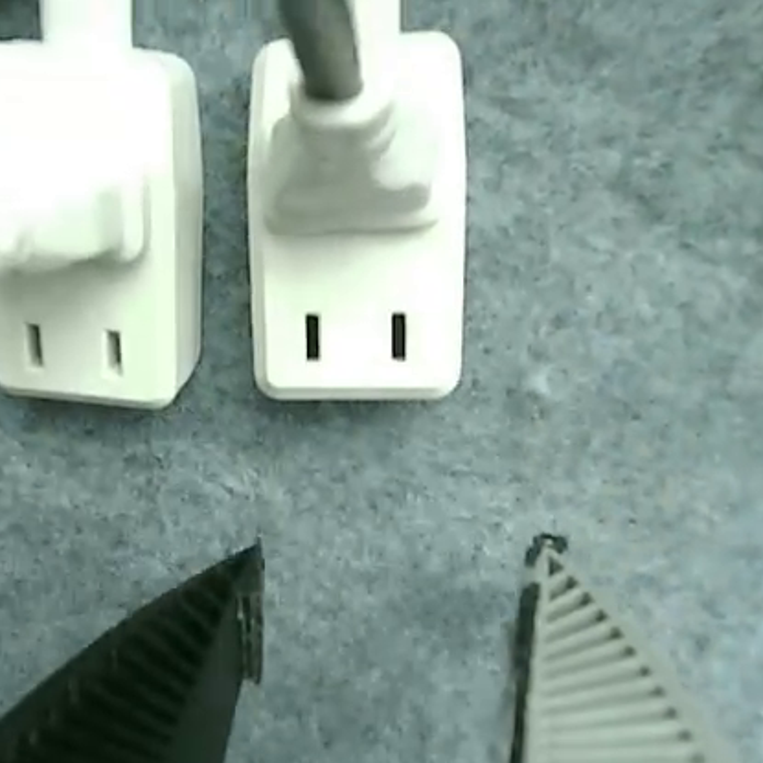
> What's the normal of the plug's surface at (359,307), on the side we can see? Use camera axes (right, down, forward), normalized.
x=0.00, y=0.25, z=-0.97
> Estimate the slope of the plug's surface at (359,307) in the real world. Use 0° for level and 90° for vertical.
2°
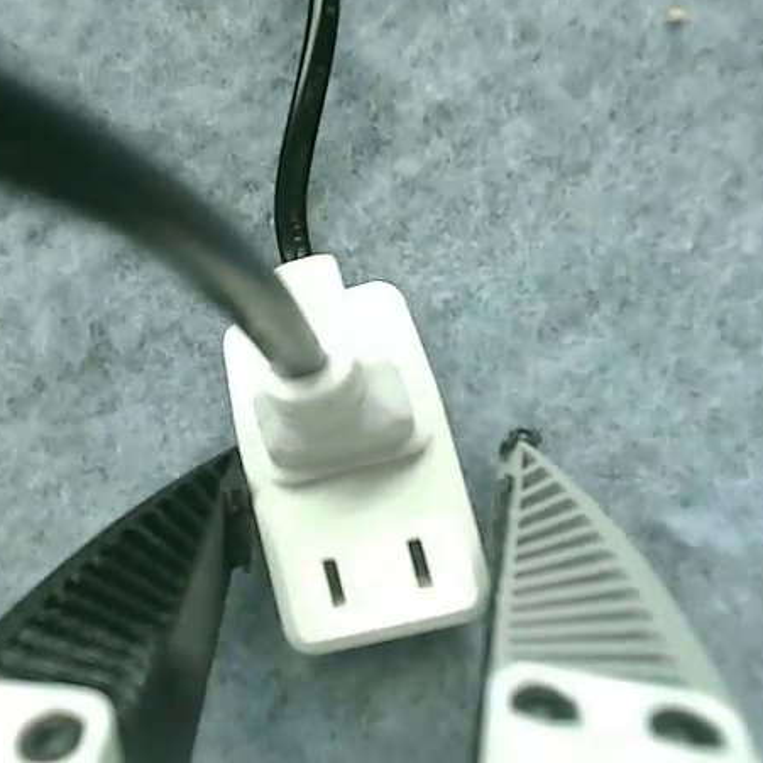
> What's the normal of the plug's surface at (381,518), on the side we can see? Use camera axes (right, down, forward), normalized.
x=0.02, y=-0.14, z=-0.99
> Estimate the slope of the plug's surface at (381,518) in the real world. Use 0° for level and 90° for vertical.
10°
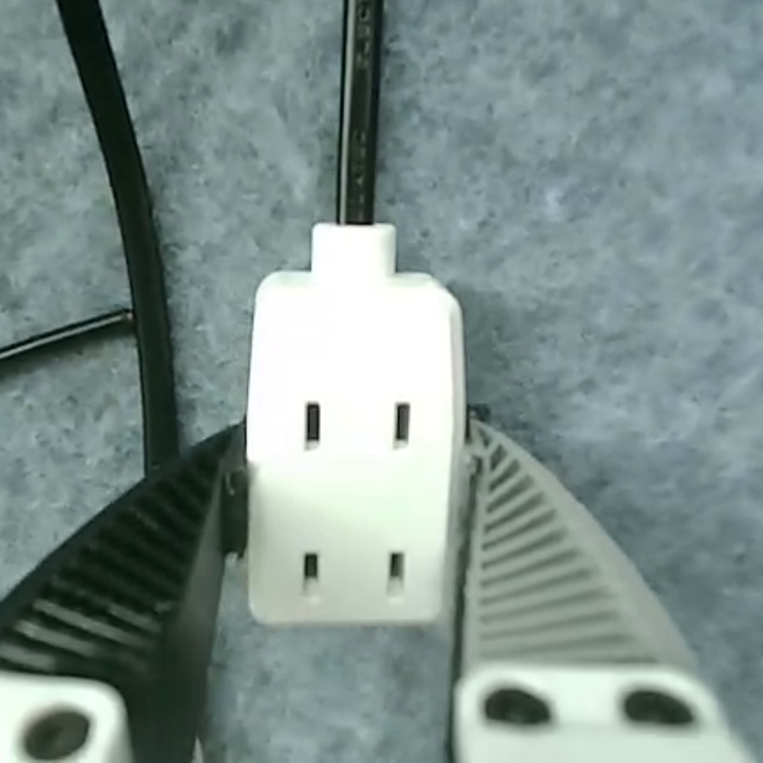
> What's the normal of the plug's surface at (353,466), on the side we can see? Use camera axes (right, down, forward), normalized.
x=0.04, y=0.24, z=-0.97
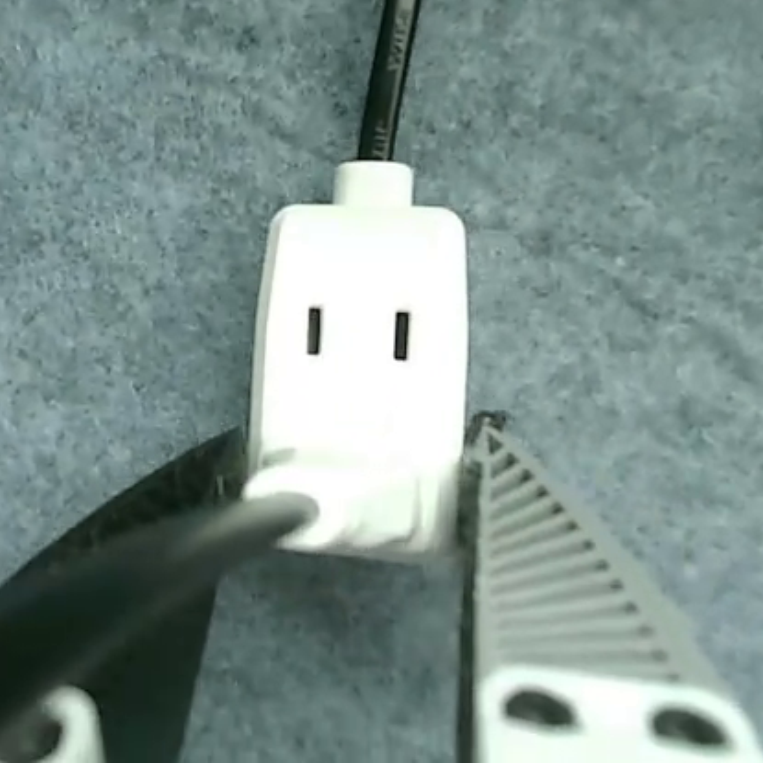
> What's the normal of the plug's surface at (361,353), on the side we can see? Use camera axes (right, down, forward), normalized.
x=0.00, y=0.01, z=-1.00
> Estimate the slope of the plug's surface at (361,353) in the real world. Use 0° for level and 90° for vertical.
8°
